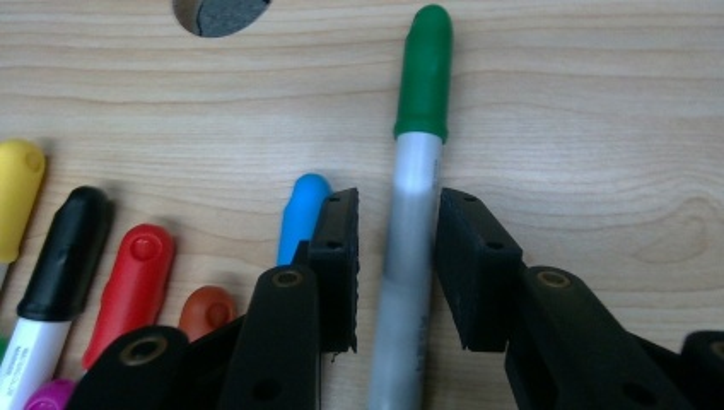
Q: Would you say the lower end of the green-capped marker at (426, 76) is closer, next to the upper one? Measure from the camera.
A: Yes.
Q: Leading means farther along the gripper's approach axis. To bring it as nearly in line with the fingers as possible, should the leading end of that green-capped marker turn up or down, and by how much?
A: Turn it 62 degrees down.
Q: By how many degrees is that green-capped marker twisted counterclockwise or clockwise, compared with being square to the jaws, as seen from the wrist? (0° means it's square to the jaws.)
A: 8 degrees clockwise.
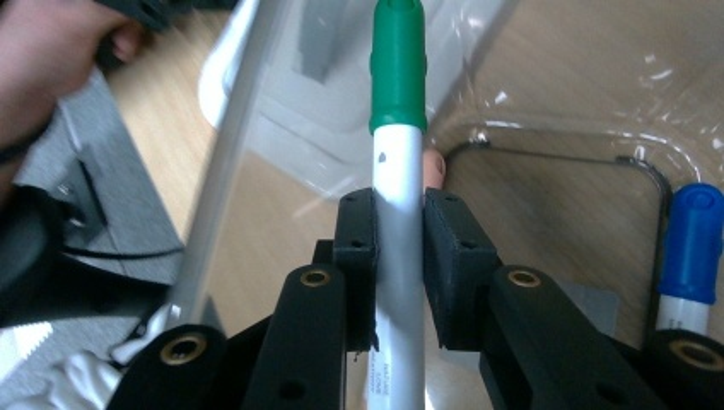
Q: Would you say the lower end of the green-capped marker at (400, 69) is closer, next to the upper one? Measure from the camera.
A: Yes.
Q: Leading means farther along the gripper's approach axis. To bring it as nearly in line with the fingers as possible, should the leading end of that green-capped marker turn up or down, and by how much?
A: Turn it 65 degrees down.
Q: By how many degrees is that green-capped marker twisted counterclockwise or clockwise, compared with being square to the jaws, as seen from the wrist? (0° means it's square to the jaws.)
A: 1 degree clockwise.
